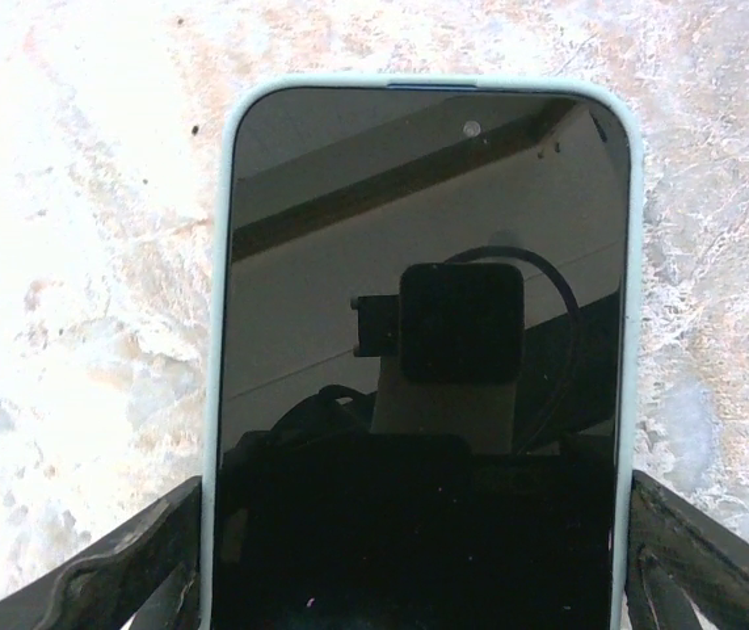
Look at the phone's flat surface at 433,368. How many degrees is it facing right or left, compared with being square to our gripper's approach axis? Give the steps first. Normal (right, down, forward): (-0.12, -0.11, -0.99)
Fingers: (0.07, -0.44, 0.90)
Result: 3 degrees left
